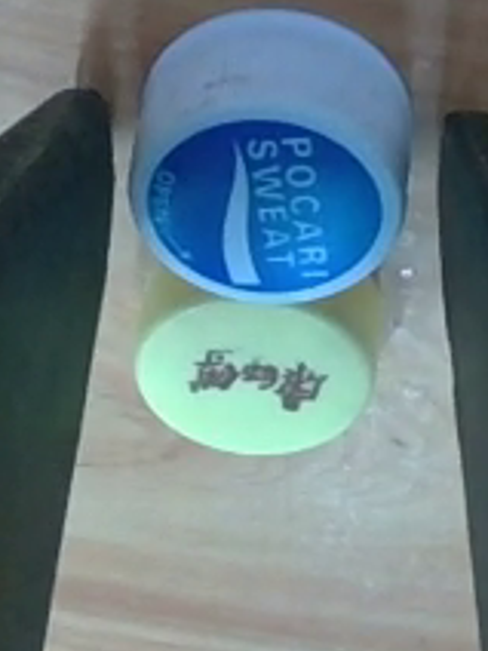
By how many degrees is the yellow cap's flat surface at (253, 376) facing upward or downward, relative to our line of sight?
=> 49 deg down
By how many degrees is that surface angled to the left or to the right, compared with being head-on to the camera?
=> 4 deg left
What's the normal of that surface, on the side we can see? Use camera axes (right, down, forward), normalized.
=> [-0.05, 0.73, -0.68]
